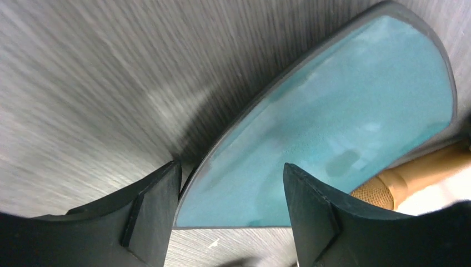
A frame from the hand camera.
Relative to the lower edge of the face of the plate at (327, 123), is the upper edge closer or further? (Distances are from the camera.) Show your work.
Normal (right, down, forward): (0.32, 0.66, -0.68)
Result: closer
